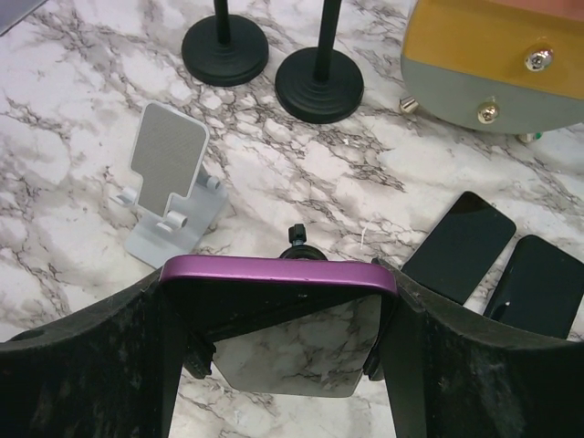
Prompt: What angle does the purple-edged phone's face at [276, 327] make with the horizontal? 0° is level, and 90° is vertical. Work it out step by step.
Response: Normal (right, down, forward): [-0.06, 0.75, -0.66]
Up: [0.04, -0.36, -0.93]
Result: 70 degrees.

